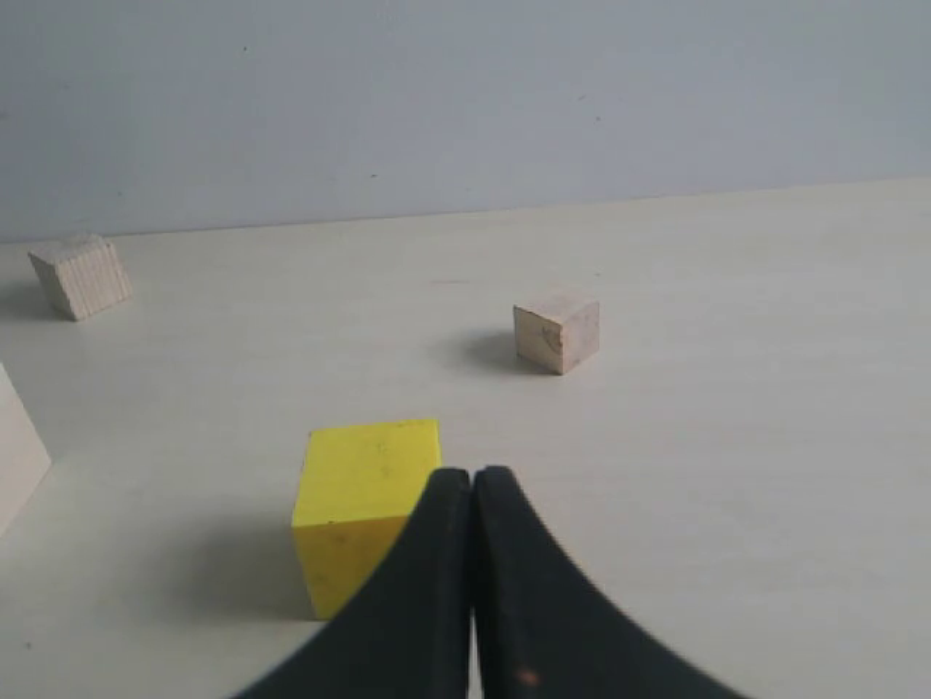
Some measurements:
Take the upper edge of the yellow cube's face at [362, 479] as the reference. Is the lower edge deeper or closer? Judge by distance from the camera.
closer

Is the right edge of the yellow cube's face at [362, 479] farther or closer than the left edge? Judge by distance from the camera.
closer

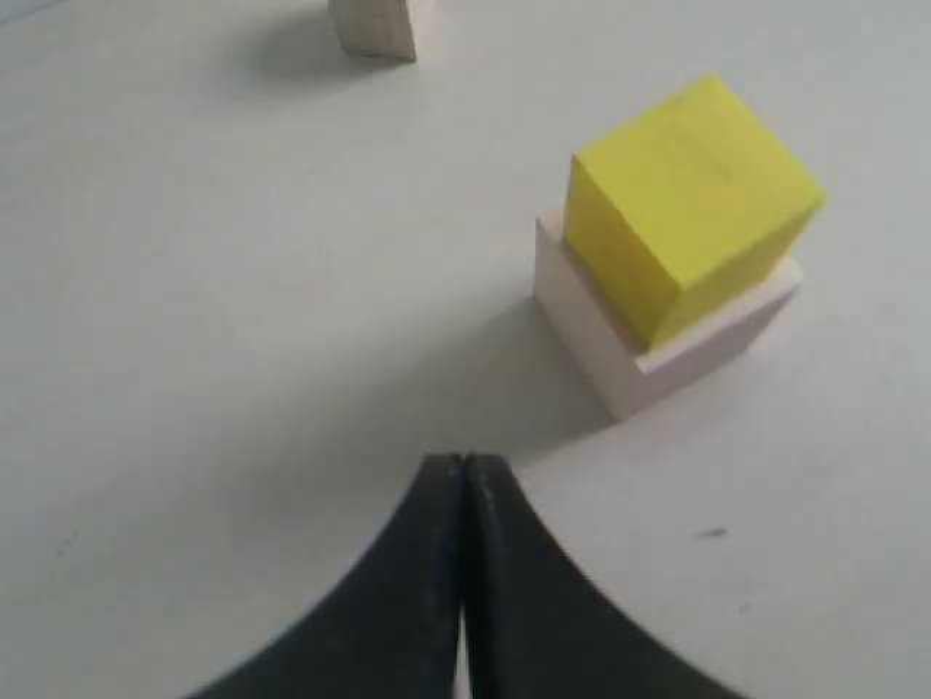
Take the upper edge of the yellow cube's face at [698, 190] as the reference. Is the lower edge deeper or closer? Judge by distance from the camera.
closer

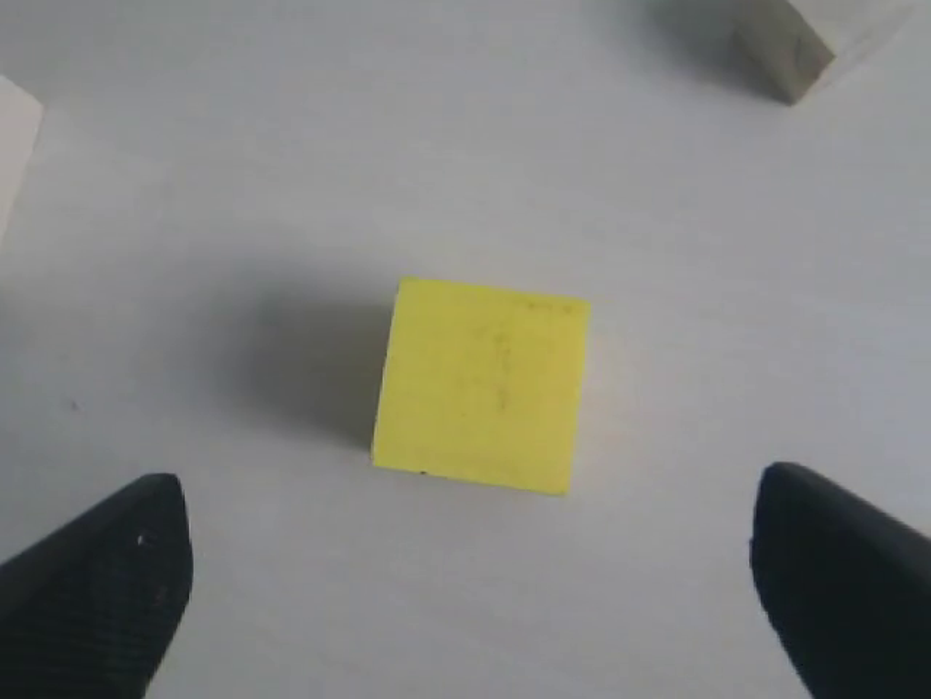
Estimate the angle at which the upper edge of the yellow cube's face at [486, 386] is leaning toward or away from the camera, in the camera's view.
away by 7 deg

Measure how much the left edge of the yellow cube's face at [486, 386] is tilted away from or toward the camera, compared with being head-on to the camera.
away by 3 deg

